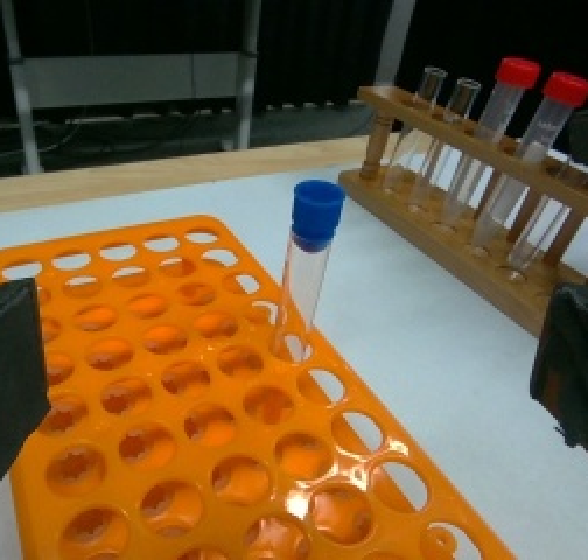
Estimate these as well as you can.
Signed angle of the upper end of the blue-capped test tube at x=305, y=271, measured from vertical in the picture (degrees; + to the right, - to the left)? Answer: 11
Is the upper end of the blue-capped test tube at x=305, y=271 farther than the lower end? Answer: No
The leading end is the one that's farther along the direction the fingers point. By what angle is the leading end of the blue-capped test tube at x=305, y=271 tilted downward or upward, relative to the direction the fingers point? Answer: Downward by 68 degrees
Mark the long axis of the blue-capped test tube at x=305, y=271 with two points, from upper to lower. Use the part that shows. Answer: x=322, y=180 and x=287, y=360
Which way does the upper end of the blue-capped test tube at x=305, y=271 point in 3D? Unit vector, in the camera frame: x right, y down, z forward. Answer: (0.14, -0.77, -0.63)
